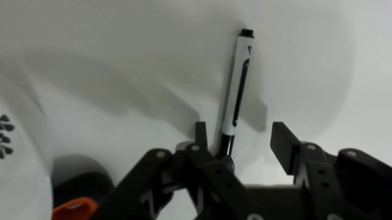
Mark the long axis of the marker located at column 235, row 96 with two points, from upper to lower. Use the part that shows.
column 247, row 29 and column 223, row 159

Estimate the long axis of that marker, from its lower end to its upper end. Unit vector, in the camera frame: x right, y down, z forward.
x=0.12, y=-0.95, z=-0.29

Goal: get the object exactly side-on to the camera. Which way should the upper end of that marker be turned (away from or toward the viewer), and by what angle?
turn it 13 degrees away from the viewer

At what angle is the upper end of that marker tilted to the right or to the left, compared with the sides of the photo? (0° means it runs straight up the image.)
10 degrees right

